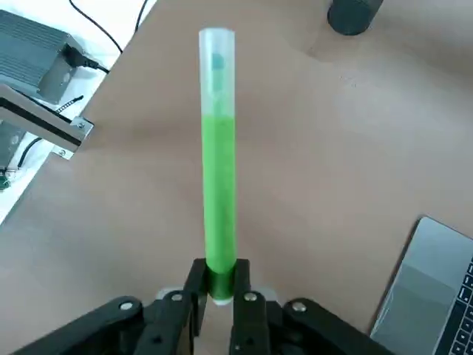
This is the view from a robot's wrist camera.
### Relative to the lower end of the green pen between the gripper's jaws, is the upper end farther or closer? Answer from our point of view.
closer

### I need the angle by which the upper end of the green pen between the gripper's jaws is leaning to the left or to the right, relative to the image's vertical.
0 deg

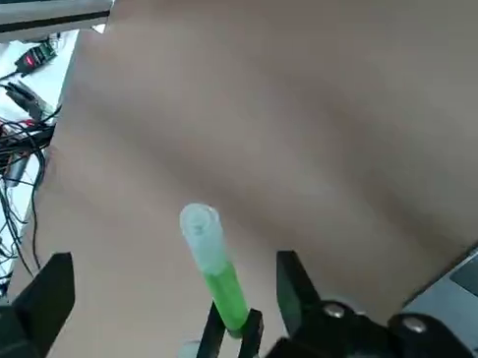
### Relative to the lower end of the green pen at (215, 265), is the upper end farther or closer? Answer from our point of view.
closer

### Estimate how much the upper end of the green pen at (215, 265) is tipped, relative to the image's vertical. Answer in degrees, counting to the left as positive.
21

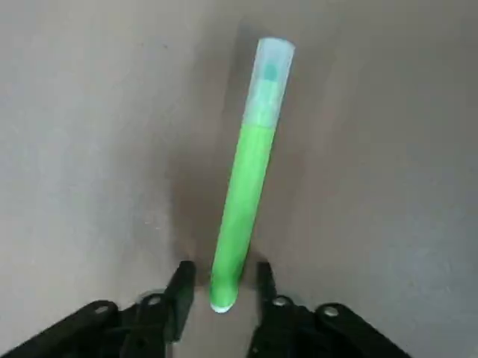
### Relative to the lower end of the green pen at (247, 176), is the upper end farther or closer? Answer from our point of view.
closer

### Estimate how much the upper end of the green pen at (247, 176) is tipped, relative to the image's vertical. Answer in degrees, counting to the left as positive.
-12

